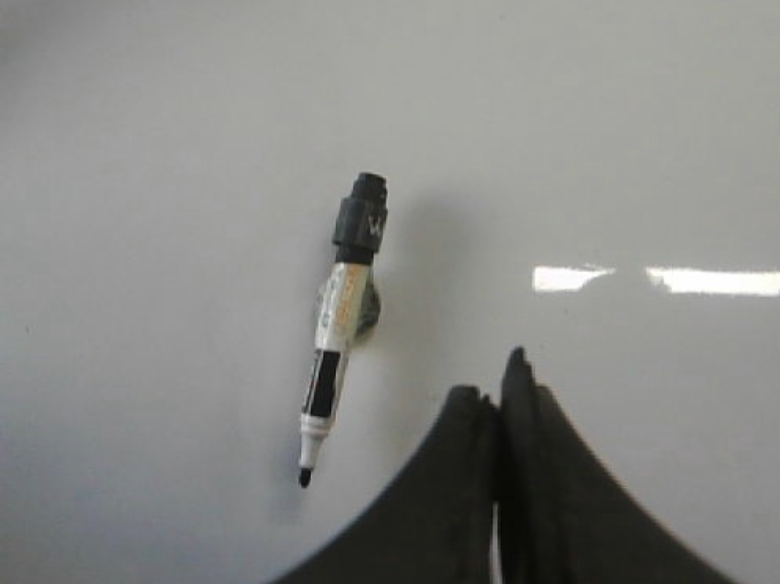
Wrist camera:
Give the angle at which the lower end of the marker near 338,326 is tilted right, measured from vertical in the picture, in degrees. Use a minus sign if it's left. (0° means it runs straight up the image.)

-13

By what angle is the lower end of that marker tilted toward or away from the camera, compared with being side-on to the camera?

0 degrees.

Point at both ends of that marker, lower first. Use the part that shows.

302,487 and 372,173

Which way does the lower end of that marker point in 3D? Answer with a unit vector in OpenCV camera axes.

[-0.21, 0.98, -0.05]

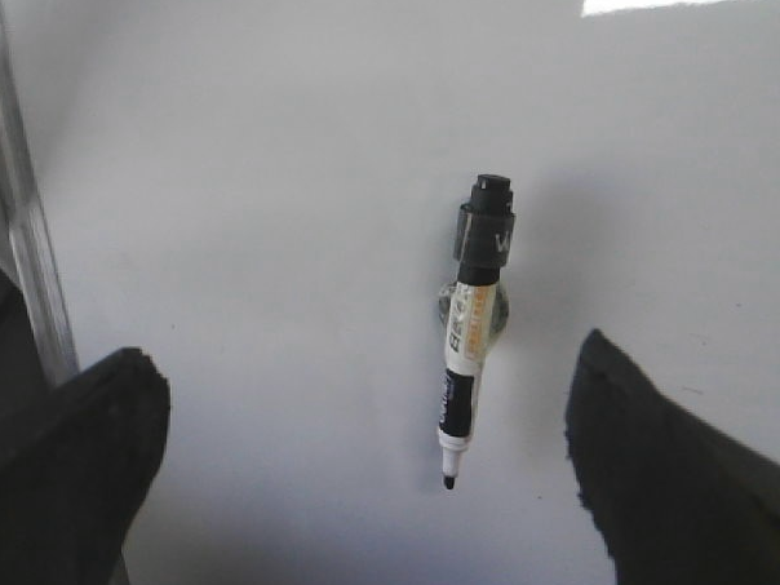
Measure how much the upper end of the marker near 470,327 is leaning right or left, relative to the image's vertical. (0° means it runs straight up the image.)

Right by 8 degrees.

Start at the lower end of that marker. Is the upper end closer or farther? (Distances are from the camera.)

Closer.

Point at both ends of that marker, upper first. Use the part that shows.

492,175 and 446,488

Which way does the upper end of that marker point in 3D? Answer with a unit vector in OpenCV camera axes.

[0.10, -0.93, -0.36]

